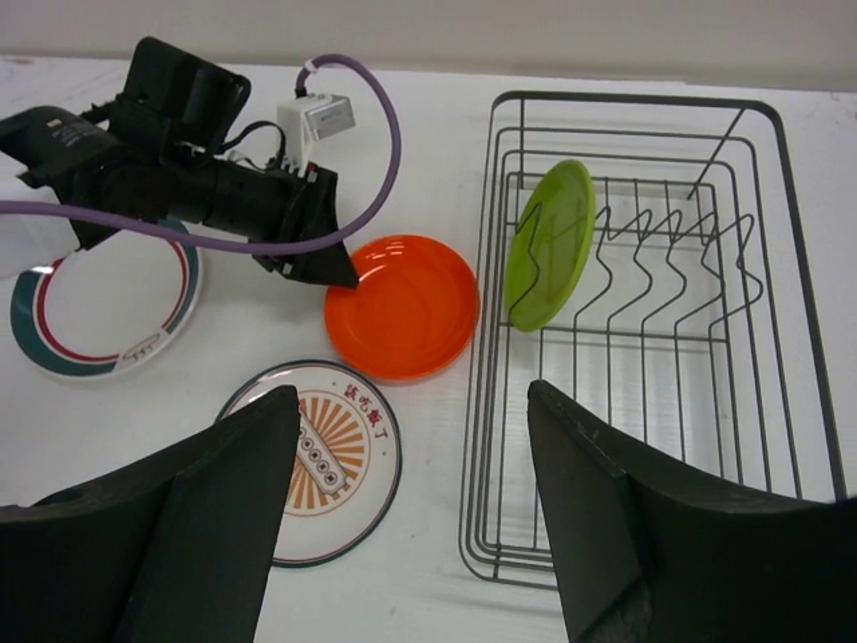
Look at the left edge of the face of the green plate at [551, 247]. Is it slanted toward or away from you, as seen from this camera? Away
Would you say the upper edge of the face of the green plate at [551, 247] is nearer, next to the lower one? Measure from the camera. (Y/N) N
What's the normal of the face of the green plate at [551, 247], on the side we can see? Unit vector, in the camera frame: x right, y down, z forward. (-0.94, -0.20, -0.26)
